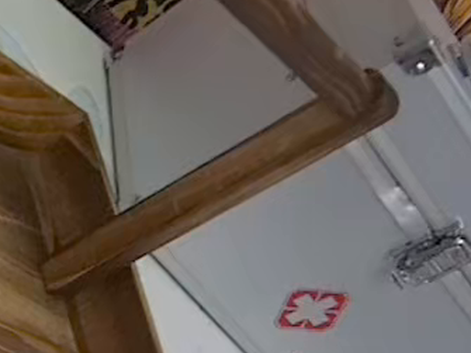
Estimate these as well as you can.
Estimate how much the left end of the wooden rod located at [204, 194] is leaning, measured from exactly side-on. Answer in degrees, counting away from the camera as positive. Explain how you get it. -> Ends: left [44, 285]; right [392, 86]
Axis, right to left (right, down, forward): [-0.85, 0.47, 0.23]
Result: 15
